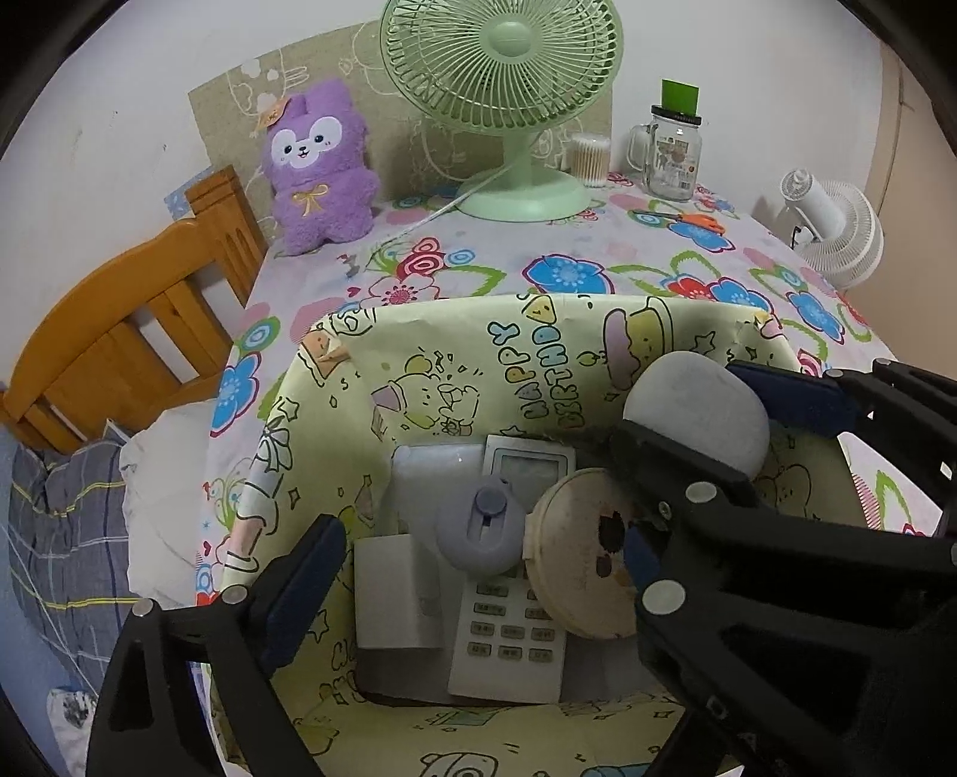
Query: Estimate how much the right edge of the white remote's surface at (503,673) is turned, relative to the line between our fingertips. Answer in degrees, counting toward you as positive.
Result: 0
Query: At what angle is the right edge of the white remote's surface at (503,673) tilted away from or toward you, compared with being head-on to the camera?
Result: 4 degrees away
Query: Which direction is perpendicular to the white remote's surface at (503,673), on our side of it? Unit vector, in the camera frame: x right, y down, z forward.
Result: (0.01, -0.62, -0.78)
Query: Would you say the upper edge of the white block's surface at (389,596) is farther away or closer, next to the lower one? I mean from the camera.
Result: farther away
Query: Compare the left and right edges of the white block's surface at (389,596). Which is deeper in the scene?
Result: left
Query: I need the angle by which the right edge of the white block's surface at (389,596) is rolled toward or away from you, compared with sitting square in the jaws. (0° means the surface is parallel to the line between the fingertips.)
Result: 5 degrees toward
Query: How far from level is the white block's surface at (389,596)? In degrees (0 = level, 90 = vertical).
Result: 1 degree
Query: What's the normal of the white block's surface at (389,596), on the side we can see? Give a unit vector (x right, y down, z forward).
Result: (-0.08, -0.64, -0.77)
